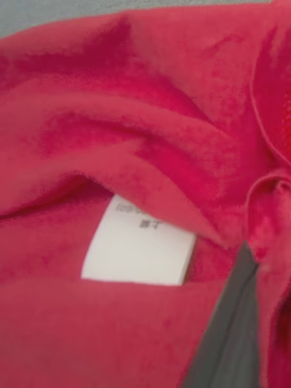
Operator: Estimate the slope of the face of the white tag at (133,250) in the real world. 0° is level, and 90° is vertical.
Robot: 2 deg
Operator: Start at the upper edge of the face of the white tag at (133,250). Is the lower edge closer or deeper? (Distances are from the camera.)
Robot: closer
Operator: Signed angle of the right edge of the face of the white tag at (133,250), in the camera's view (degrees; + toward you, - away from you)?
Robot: 36
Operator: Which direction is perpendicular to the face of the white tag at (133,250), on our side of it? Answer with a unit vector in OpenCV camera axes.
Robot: (-0.54, -0.40, -0.74)
